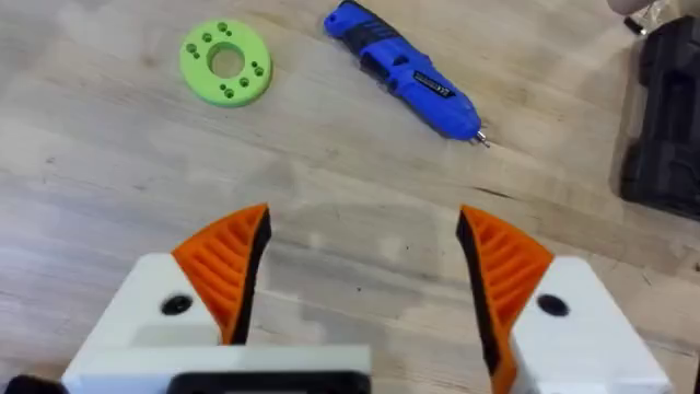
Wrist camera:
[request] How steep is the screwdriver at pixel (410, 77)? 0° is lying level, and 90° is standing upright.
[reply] 1 degree
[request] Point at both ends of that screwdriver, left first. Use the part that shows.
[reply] (335, 5) and (483, 145)
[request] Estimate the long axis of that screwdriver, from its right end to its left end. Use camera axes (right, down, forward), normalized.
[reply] (-0.74, -0.66, -0.11)
